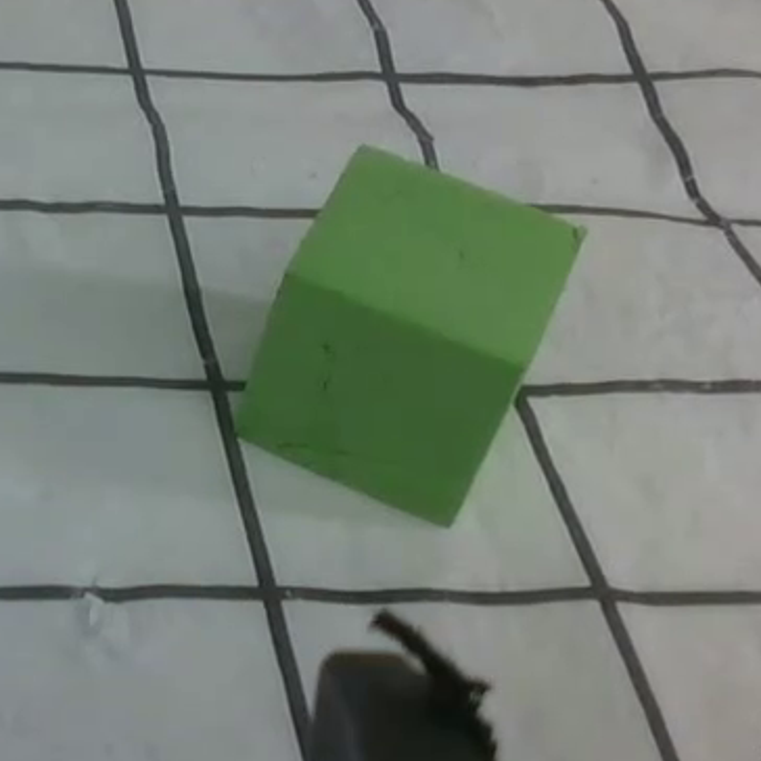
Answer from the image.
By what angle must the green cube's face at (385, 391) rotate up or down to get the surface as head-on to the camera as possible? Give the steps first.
Normal (right, down, forward): (-0.30, 0.62, -0.73)
Result: Turn it up by 41 degrees
